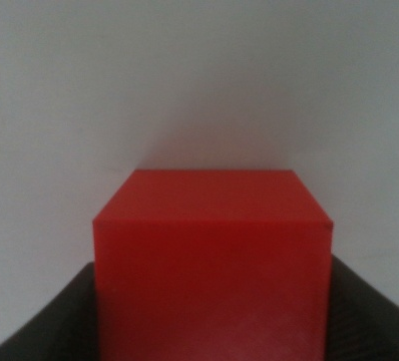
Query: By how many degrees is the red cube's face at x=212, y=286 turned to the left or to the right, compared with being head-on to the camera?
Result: To the right by 2°
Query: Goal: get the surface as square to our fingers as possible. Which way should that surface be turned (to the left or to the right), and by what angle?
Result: 0°
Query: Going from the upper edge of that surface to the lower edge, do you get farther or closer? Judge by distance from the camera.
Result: Farther
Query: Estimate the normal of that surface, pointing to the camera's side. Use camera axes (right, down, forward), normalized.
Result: x=0.00, y=0.15, z=-0.99
